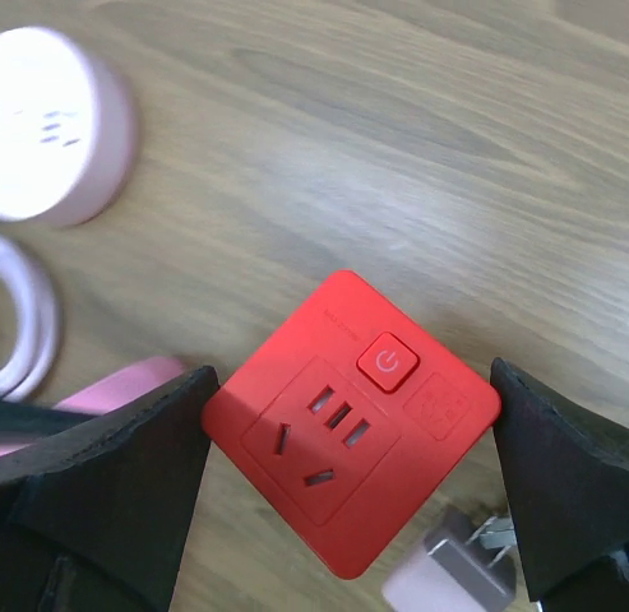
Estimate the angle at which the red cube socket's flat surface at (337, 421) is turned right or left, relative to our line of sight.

Left by 13 degrees

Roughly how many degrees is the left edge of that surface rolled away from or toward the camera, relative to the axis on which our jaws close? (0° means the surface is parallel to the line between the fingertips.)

Away by 9 degrees

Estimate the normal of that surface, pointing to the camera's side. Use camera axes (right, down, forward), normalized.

x=-0.27, y=-0.35, z=-0.90

